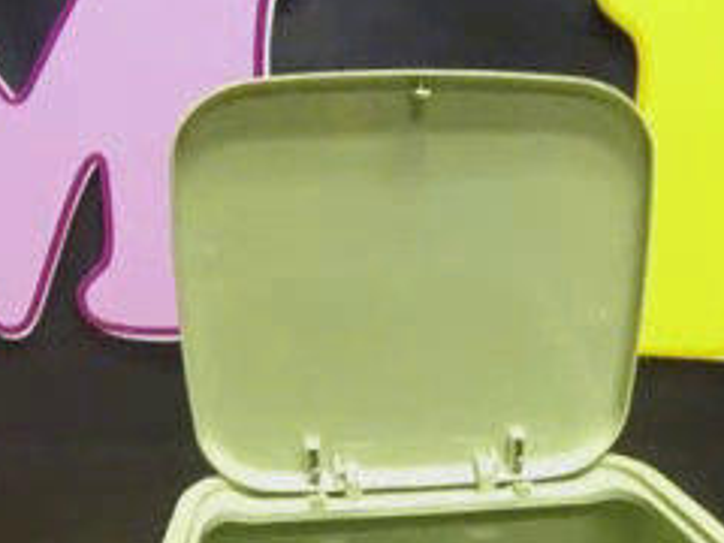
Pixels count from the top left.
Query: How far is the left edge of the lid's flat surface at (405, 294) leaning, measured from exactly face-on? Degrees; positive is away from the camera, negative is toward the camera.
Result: -7
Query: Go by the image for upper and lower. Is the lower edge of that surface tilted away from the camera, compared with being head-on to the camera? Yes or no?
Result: yes
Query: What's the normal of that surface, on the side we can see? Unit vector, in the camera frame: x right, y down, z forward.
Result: [0.08, 0.23, -0.97]
